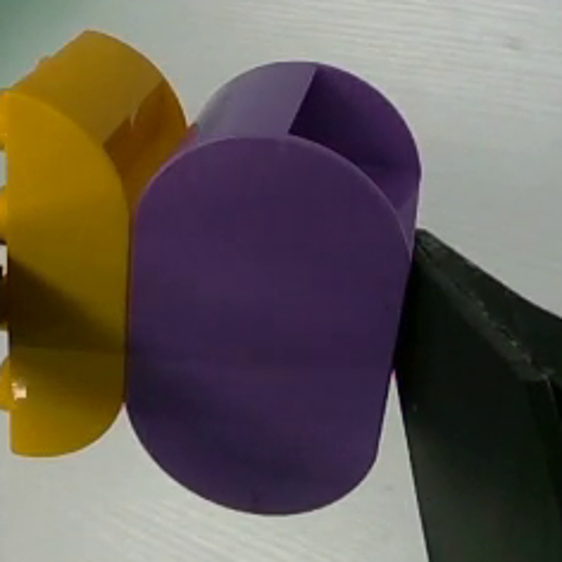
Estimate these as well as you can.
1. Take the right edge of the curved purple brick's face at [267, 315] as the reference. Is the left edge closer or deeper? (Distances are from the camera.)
deeper
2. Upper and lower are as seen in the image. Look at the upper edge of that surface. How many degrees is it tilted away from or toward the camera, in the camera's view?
toward the camera by 29 degrees
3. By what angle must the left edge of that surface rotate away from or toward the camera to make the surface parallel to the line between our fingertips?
turn it toward the camera by 12 degrees
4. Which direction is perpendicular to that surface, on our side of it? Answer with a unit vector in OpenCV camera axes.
[-0.14, 0.45, -0.88]
